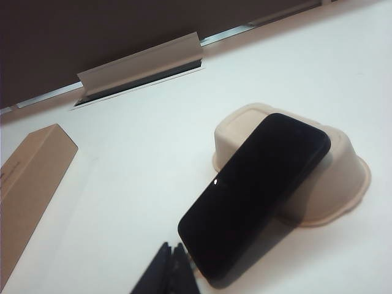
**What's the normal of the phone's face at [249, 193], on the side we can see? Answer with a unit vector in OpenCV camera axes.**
x=-0.60, y=-0.50, z=-0.63

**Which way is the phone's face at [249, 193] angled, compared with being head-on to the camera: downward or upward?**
Up.

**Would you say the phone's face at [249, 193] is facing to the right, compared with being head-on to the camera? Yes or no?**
No.

